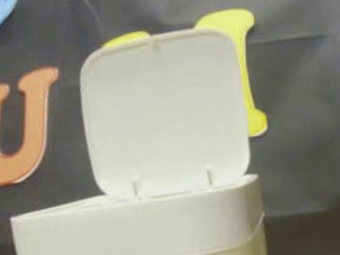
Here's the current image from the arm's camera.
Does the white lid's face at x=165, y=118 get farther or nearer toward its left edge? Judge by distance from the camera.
Farther.
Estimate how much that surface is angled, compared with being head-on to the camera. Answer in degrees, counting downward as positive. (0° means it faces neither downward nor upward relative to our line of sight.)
-2
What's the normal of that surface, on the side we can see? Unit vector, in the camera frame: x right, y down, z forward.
(-0.25, 0.00, -0.97)
